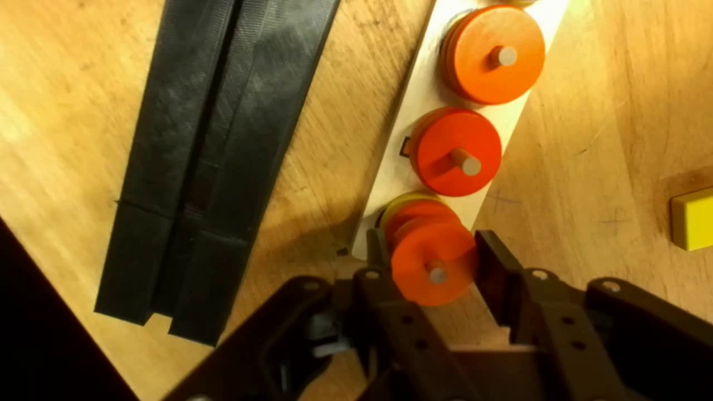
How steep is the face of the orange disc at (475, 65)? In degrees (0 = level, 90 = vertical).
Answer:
2°
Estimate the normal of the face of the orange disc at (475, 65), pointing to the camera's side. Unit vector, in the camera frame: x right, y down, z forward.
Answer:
(-0.01, 0.32, -0.95)
